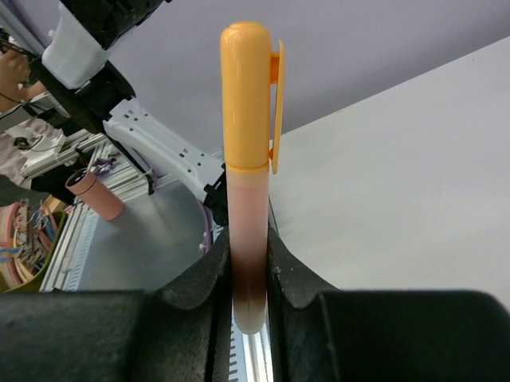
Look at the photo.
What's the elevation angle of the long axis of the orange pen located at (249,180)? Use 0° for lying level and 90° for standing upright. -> 61 deg
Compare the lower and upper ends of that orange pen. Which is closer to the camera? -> The upper end
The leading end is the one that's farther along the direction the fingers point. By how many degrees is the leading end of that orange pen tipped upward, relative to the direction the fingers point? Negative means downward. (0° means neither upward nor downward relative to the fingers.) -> 70
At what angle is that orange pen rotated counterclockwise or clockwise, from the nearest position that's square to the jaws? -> Clockwise by 1 deg
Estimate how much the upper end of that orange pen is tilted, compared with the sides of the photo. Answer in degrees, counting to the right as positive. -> 0
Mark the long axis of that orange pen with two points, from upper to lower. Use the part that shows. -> (249,21) and (248,333)
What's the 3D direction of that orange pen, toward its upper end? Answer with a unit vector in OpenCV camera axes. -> (0.01, -0.87, -0.49)
